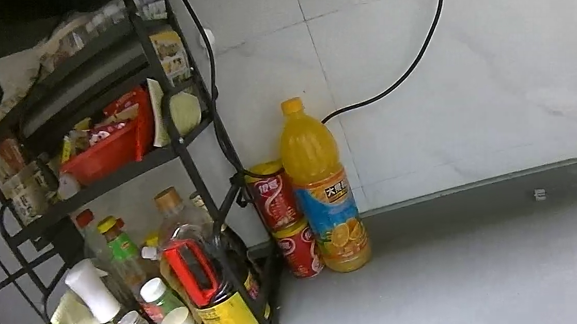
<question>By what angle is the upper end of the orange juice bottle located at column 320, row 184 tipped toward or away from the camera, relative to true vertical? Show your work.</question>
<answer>Ends: upper column 290, row 99; lower column 351, row 270
Axis, lower to upper (right, down, forward): [-0.35, -0.91, -0.22]
Up: [-0.37, -0.88, -0.32]
Result: Away by 6 degrees</answer>
